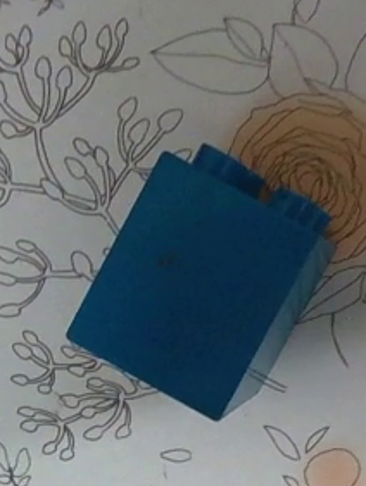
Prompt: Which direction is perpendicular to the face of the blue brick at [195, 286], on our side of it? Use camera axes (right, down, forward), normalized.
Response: x=-0.30, y=-0.05, z=-0.95

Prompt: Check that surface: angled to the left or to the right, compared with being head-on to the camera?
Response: Left.

